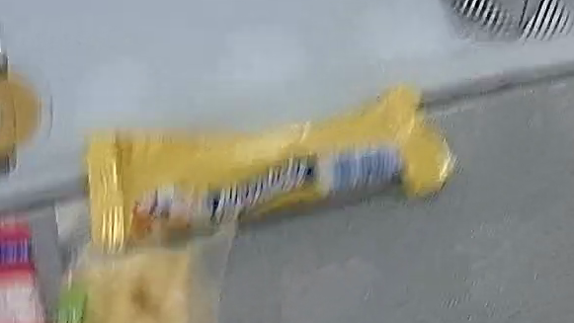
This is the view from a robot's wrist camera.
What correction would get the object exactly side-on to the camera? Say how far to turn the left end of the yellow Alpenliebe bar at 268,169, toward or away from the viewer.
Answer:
turn it away from the viewer by 6°
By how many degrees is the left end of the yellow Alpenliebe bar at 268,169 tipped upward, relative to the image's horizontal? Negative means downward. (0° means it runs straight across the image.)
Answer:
-12
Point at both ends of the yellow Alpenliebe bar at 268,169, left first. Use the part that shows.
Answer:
87,206 and 448,132
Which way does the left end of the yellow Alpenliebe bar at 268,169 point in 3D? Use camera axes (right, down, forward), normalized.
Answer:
(-0.97, 0.20, -0.12)
